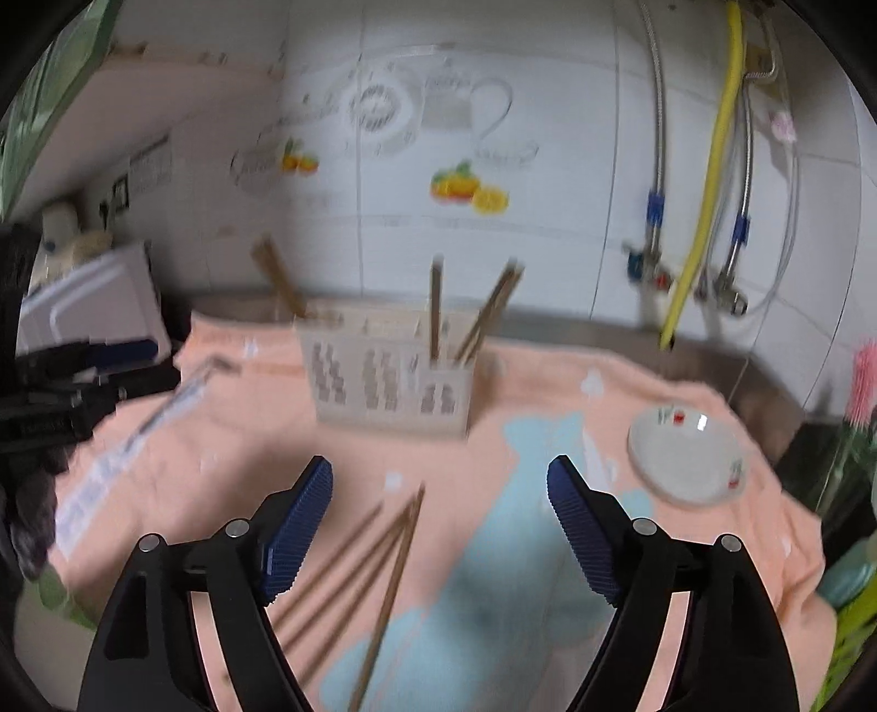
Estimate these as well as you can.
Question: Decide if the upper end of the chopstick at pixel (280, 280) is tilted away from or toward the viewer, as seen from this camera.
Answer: toward

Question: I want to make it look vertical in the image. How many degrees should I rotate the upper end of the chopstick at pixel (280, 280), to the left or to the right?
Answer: turn it 31° right

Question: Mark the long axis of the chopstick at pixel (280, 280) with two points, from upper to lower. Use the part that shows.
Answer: (257, 241) and (303, 319)

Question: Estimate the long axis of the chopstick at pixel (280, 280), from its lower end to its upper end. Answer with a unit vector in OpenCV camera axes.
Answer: (-0.25, -0.69, -0.68)

